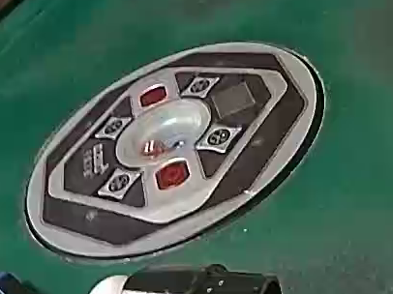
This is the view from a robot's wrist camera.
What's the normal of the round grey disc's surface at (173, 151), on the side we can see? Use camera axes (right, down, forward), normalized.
[-0.38, -0.74, -0.56]
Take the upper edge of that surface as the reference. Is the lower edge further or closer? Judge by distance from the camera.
closer
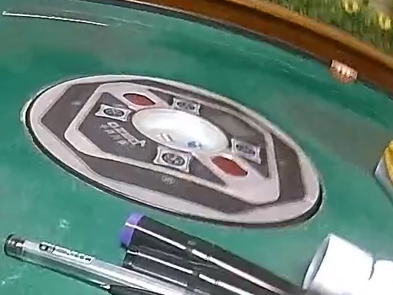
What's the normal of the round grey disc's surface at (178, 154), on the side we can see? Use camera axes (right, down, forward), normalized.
[0.28, -0.86, -0.43]
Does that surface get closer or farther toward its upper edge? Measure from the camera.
farther
